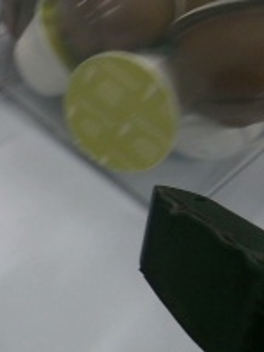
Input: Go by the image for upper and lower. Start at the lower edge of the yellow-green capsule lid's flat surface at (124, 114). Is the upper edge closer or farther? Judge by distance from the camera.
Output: Closer
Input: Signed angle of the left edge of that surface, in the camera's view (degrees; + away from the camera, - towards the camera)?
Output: 31
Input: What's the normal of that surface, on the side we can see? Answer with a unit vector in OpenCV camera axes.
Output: x=-0.47, y=0.51, z=-0.73
